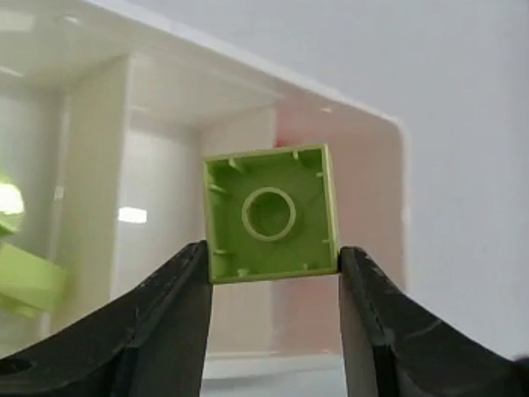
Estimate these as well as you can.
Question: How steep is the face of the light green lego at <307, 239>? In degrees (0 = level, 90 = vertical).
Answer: 55 degrees.

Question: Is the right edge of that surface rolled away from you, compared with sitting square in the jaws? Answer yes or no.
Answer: No.

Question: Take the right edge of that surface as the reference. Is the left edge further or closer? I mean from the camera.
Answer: Further.

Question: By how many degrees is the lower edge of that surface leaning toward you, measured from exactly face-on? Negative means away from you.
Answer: 0

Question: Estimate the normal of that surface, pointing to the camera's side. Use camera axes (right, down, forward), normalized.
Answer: (-0.22, -0.07, -0.97)

